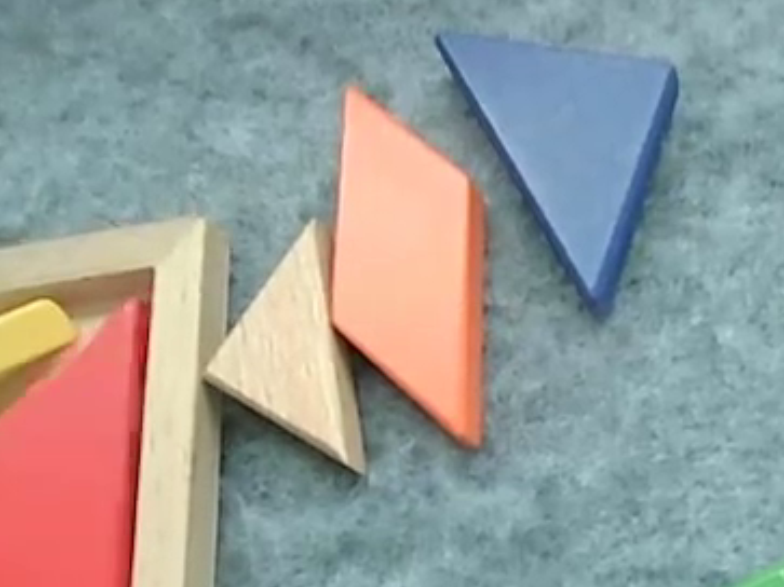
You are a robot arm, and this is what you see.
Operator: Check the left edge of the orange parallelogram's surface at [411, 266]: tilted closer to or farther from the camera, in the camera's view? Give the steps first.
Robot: Normal (right, down, forward): [-0.36, -0.45, -0.82]
Result: farther from the camera
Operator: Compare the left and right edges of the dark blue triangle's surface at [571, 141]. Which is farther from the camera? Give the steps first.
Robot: Normal (right, down, forward): [-0.36, -0.44, -0.82]
Result: the left edge
